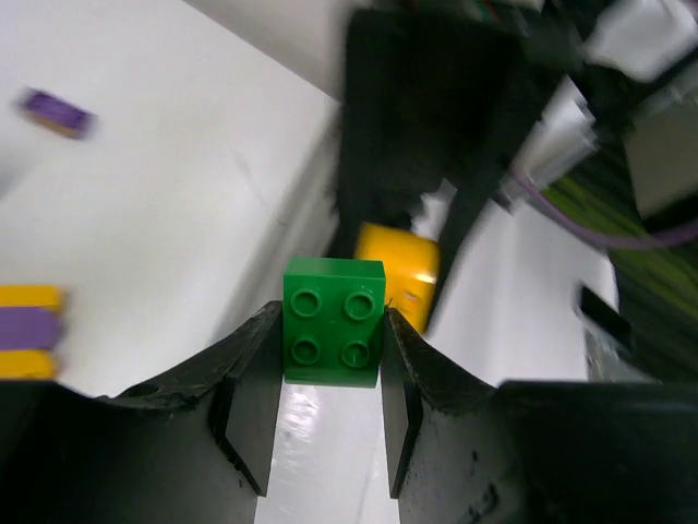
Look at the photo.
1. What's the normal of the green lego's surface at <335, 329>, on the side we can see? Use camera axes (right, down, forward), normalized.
x=-0.03, y=0.24, z=-0.97
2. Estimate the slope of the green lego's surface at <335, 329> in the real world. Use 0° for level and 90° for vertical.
51°
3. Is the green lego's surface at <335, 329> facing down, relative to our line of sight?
yes
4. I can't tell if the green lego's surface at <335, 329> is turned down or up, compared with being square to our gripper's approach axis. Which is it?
up
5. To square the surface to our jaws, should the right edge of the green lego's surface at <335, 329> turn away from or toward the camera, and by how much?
turn it 2° away from the camera
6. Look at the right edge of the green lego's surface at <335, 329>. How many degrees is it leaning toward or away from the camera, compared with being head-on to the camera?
4° toward
